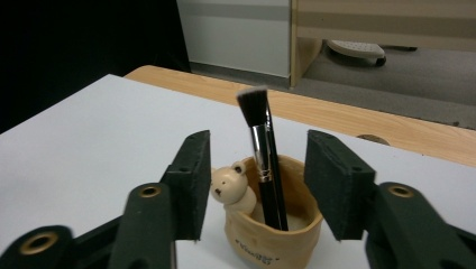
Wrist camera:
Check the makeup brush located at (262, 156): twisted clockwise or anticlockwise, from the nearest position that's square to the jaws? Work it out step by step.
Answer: Ends: upper (251, 87); lower (273, 229)
Axis, lower to upper (right, down, forward): [-0.15, -0.99, 0.01]
Fingers: [-0.01, -0.31, 0.95]
Result: Anticlockwise.
